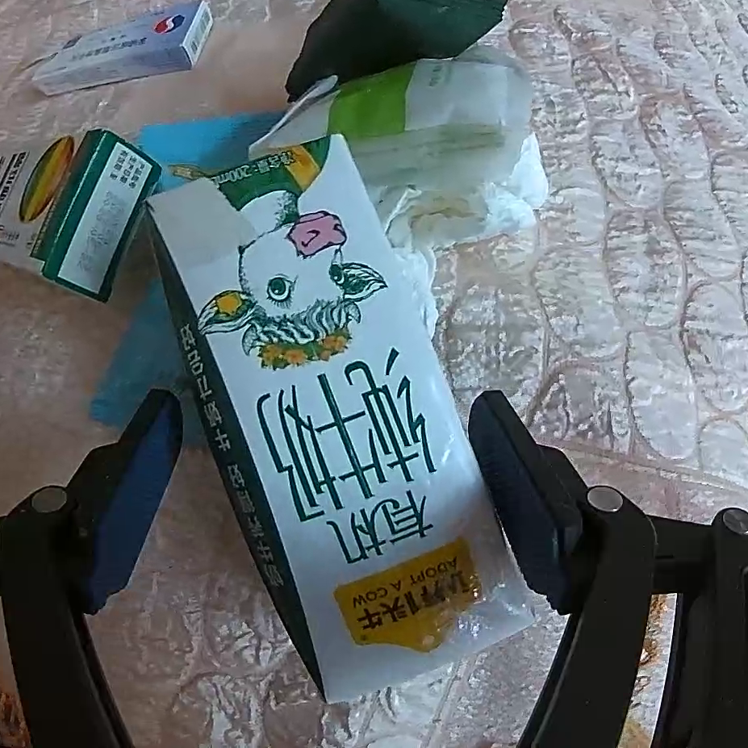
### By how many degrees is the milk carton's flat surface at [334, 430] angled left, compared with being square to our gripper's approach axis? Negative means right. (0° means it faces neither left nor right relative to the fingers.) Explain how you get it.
Normal (right, down, forward): [0.12, -0.10, -0.99]
Fingers: [-0.11, -0.45, 0.89]
Result: 0

